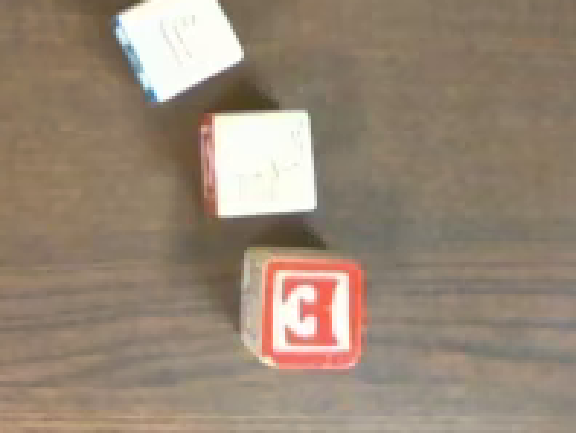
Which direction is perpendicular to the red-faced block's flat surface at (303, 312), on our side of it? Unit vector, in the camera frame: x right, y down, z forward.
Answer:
x=0.22, y=0.10, z=-0.97
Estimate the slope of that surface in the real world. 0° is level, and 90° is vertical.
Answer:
1 degree
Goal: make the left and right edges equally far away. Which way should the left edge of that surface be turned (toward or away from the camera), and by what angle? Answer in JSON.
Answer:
{"turn": "away", "degrees": 14}
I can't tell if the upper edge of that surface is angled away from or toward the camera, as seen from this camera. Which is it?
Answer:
Toward
